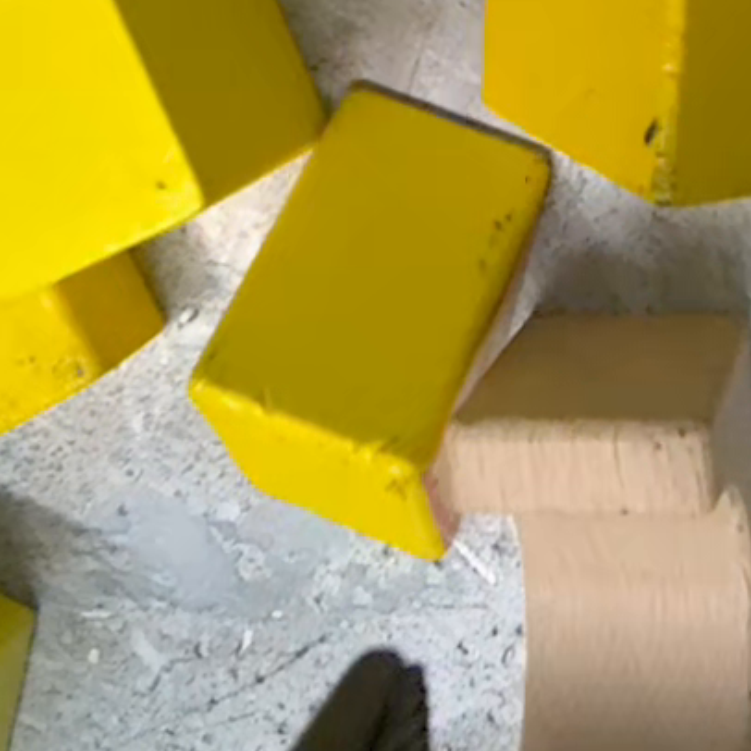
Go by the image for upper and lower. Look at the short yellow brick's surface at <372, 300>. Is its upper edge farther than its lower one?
yes
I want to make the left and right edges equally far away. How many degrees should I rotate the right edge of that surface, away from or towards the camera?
turn it away from the camera by 8°
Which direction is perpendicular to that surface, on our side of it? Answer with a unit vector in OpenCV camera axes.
(-0.14, -0.27, -0.95)
